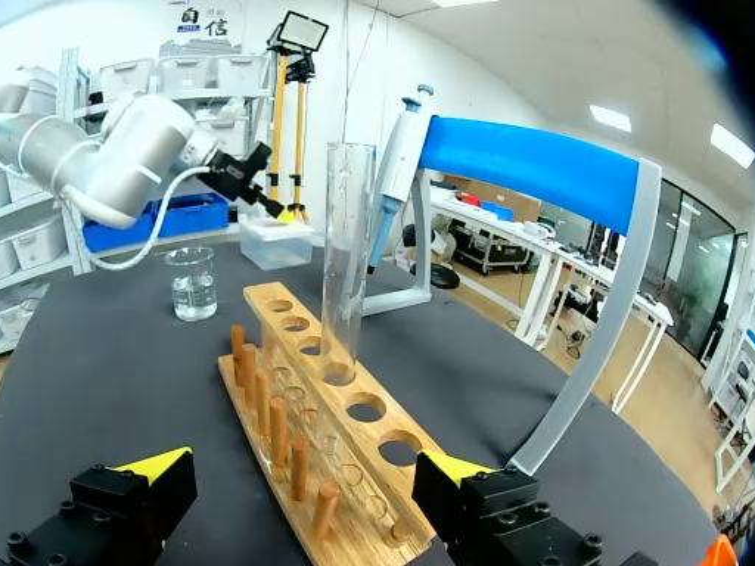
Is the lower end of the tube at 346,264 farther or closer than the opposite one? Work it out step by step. Ends: lower 337,385; upper 351,143
Axis, upper to lower (right, down, forward): (-0.12, 0.89, 0.44)
Result: Farther.
